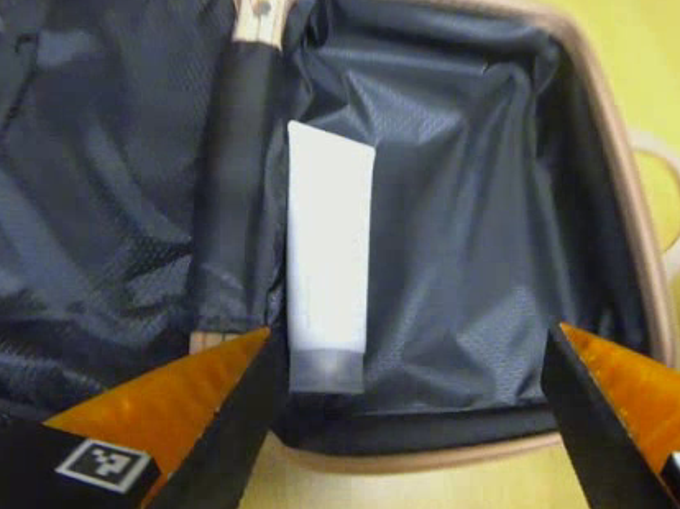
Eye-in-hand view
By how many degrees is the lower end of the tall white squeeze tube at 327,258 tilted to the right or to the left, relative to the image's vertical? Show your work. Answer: Ends: lower 327,393; upper 334,124
Result: 1 degree to the left
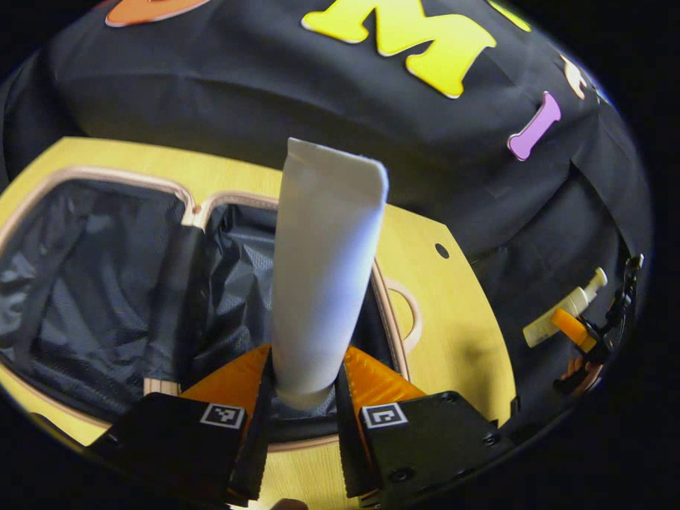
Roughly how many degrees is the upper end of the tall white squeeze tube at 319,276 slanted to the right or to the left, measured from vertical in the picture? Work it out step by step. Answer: Ends: upper 339,142; lower 295,408
Result: 9 degrees to the right
